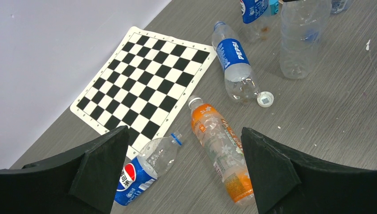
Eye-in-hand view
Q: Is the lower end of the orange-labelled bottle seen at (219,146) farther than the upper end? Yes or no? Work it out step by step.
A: Ends: lower (251,204); upper (192,95)
Axis, upper to lower (right, down, forward): [0.37, 0.73, -0.57]
Result: No
